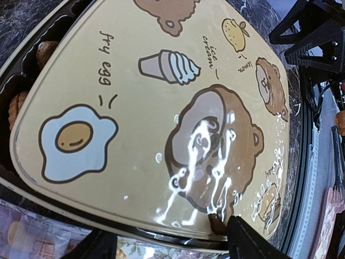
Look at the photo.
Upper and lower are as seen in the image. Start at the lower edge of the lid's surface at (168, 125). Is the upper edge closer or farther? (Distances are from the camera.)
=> Farther.
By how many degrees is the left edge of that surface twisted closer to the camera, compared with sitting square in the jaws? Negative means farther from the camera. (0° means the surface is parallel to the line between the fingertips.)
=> 29
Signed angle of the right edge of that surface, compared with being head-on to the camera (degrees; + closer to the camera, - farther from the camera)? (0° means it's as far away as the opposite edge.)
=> -29
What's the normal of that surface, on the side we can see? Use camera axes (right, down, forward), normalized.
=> x=0.49, y=-0.15, z=-0.86
